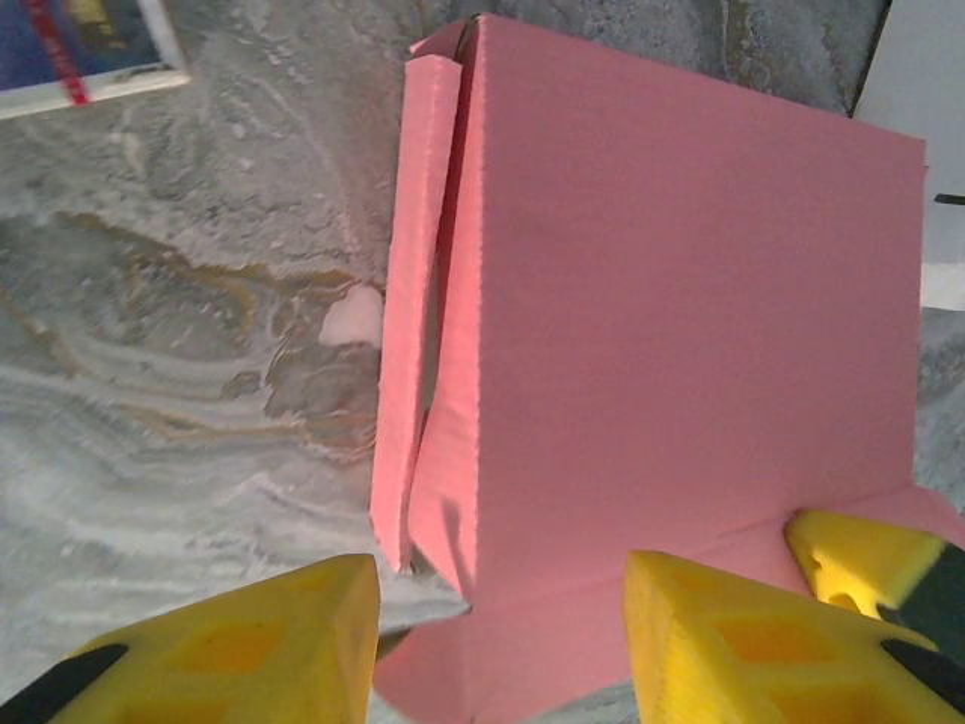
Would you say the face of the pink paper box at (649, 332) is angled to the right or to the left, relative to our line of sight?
right
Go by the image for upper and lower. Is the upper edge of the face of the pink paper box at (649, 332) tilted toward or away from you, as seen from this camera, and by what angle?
6 deg toward
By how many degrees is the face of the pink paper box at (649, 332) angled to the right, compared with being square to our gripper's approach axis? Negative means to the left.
32
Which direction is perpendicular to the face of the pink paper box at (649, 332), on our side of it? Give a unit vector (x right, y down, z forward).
x=0.49, y=0.12, z=-0.86
